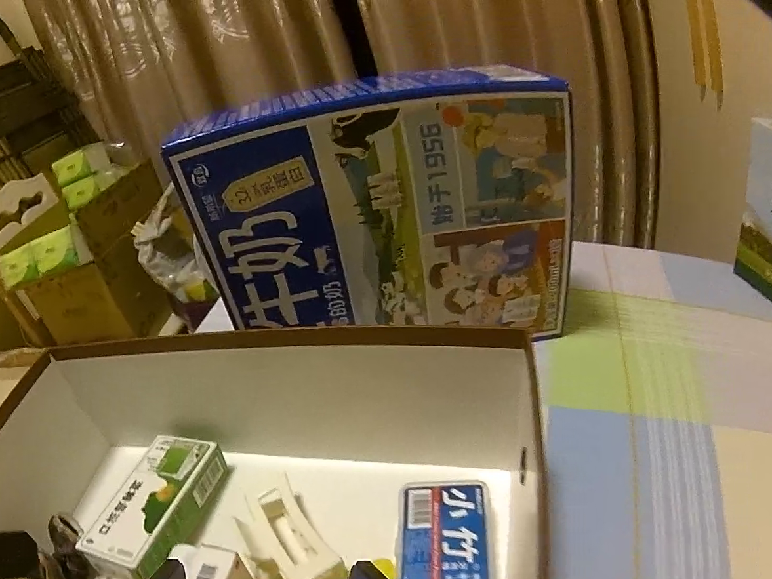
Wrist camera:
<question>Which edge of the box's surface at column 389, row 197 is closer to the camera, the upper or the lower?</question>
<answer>Upper</answer>
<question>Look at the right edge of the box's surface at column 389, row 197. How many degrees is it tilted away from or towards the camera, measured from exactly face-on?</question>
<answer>13° away</answer>
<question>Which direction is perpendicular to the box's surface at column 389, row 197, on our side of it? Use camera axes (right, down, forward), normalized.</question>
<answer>(0.19, 0.50, -0.84)</answer>
